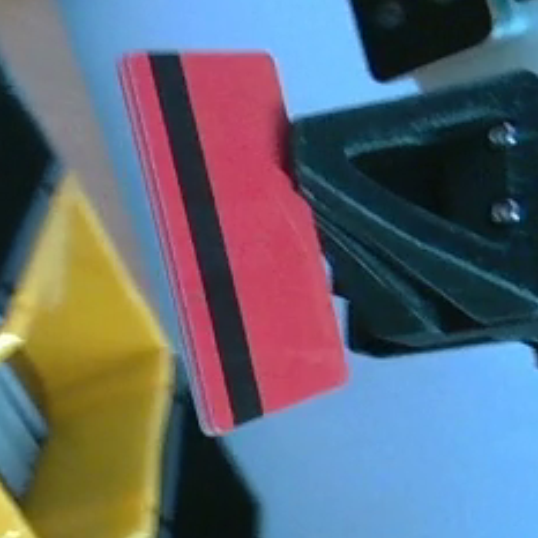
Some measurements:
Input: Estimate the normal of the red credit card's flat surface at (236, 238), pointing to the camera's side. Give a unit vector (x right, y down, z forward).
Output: x=0.76, y=-0.20, z=-0.62
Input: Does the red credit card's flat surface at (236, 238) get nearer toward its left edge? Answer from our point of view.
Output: Yep
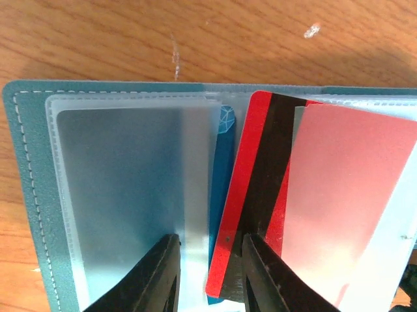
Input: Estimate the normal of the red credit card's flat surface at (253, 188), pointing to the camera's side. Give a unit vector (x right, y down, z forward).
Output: x=0.01, y=0.30, z=-0.95
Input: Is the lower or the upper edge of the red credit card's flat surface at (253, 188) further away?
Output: The lower edge
